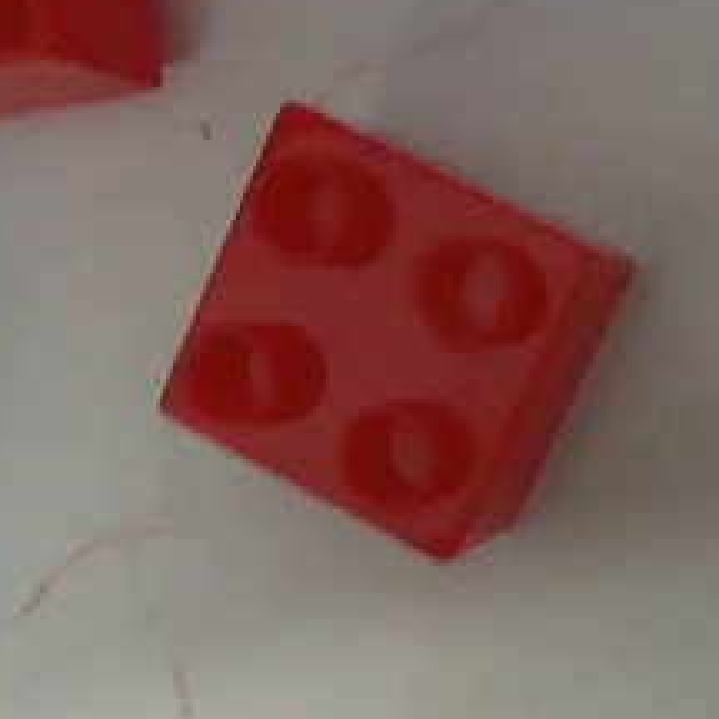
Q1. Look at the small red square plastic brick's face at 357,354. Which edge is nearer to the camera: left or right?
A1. the right edge

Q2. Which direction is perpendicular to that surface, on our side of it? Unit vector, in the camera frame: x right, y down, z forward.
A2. (-0.37, 0.01, -0.93)

